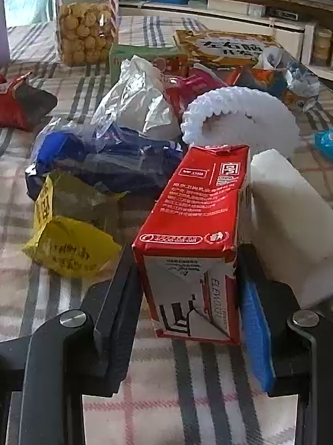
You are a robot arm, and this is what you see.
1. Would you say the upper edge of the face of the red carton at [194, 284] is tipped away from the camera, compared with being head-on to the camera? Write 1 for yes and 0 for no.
0
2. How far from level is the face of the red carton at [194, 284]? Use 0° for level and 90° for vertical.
75 degrees.
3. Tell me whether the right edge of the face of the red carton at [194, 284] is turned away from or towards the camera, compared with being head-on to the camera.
Towards the camera.
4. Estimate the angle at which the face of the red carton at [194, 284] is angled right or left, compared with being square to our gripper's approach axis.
10 degrees left.
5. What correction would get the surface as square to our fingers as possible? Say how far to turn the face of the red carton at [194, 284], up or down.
Turn it 9 degrees up.
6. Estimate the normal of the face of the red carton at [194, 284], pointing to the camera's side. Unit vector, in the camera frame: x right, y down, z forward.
[-0.22, 0.54, -0.81]
